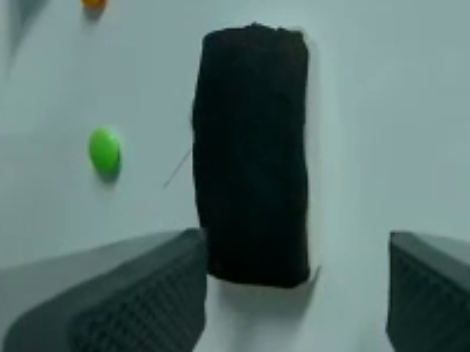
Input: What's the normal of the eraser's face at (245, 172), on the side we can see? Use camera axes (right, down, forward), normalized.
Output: x=-0.53, y=0.20, z=-0.82
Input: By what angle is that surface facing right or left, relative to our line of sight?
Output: Left by 31 deg
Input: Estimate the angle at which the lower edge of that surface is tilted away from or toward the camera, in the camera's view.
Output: Away by 13 deg
